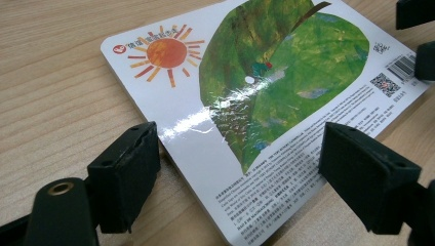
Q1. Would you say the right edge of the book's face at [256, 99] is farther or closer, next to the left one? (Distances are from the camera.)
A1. farther

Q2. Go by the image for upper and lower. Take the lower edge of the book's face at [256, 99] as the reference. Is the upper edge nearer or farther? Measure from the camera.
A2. farther

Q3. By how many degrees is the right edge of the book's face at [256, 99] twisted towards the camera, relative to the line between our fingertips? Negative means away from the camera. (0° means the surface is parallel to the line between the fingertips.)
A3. -8

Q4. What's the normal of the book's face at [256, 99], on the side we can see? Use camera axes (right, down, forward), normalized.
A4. (0.13, -0.45, -0.88)

